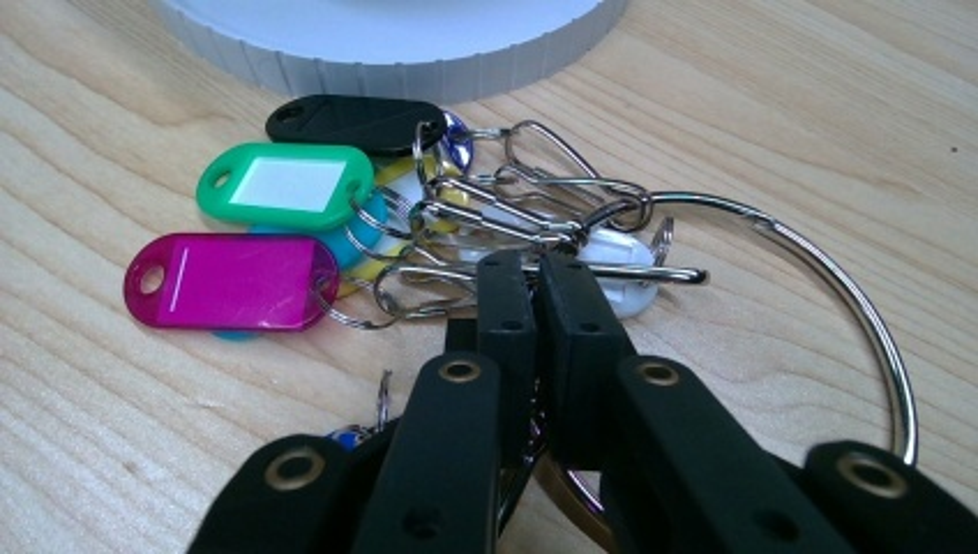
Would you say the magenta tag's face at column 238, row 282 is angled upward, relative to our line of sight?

yes

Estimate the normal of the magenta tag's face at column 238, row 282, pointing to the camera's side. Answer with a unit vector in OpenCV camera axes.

(-0.04, -0.29, -0.95)

